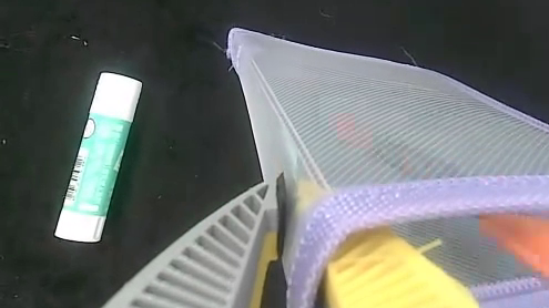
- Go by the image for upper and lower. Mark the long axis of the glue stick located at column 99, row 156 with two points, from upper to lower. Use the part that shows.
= column 123, row 76 and column 73, row 241
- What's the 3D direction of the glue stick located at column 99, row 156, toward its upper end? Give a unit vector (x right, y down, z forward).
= [0.24, -0.97, 0.01]
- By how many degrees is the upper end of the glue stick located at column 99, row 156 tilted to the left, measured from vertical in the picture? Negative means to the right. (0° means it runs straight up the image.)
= -17
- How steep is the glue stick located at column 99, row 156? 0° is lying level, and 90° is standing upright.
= 1°.
